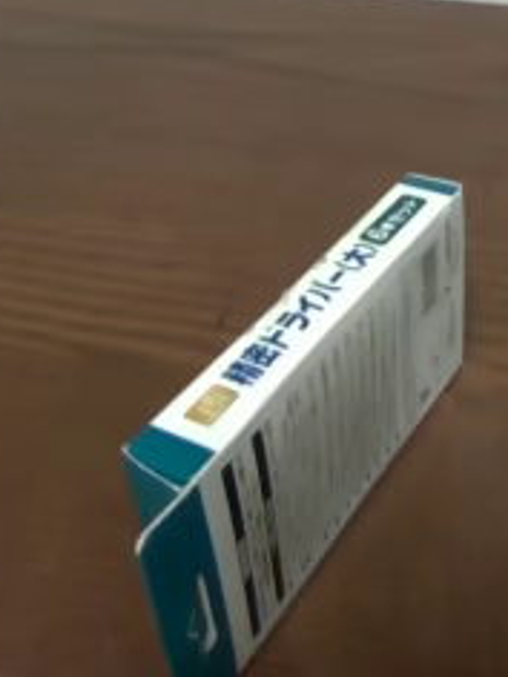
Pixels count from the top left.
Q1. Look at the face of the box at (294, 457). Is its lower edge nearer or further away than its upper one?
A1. further away

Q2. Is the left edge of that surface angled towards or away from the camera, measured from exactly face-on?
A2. towards the camera

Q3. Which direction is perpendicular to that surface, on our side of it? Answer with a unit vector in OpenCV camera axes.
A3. x=0.80, y=0.31, z=-0.52

